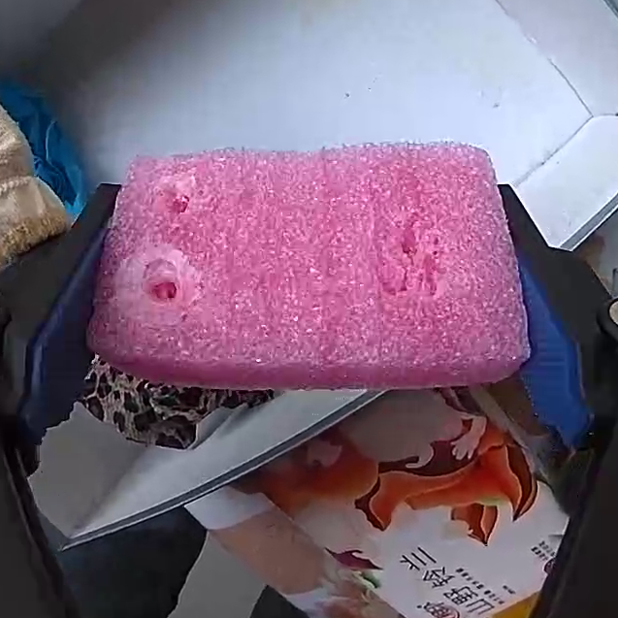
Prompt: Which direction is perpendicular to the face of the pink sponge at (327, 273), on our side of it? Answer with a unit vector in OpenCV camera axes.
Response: x=-0.07, y=-0.32, z=-0.95

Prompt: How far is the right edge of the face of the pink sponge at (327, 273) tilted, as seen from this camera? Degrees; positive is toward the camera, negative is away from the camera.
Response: 3

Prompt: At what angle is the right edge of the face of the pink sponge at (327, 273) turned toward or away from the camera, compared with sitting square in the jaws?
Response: toward by 5°

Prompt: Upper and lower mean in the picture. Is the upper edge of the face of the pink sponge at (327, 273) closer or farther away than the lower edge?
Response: farther away

